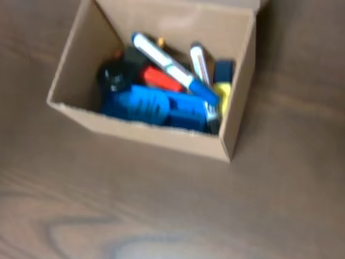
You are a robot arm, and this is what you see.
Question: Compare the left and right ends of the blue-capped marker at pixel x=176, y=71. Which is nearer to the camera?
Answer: Right.

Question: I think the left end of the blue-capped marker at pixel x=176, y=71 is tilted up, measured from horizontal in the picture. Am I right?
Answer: Yes.

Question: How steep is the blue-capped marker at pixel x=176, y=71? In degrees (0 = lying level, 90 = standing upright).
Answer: 2°.

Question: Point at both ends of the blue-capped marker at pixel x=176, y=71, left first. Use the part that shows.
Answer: x=132, y=36 and x=217, y=103

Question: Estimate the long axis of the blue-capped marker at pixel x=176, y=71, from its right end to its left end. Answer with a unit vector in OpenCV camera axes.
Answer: [-0.71, -0.60, 0.37]

